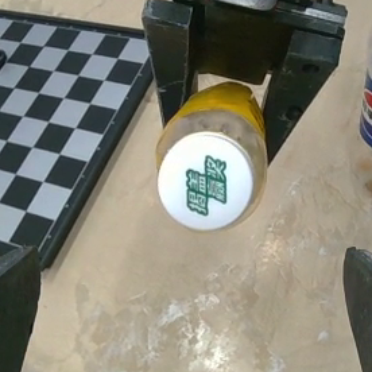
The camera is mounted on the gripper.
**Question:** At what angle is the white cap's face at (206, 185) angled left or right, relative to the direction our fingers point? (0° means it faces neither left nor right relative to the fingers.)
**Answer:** 11° left.

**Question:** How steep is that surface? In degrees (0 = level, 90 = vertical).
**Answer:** 36°.

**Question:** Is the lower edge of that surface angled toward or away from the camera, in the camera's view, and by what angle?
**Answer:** 5° away from the camera.

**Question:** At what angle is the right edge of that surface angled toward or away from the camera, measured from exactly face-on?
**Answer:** 8° toward the camera.

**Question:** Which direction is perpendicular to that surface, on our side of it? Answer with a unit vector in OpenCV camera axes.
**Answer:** x=-0.18, y=0.09, z=-0.98

